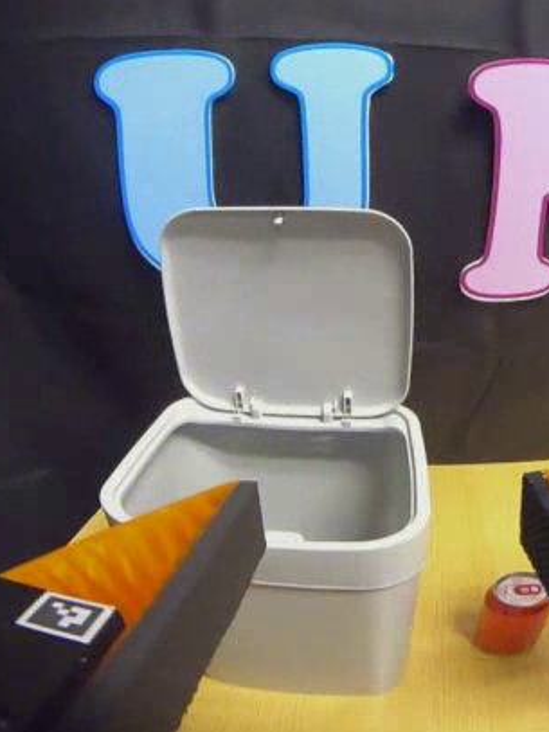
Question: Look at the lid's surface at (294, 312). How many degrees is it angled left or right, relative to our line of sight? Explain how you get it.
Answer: Normal (right, down, forward): x=-0.17, y=0.54, z=-0.83
Result: 9° left

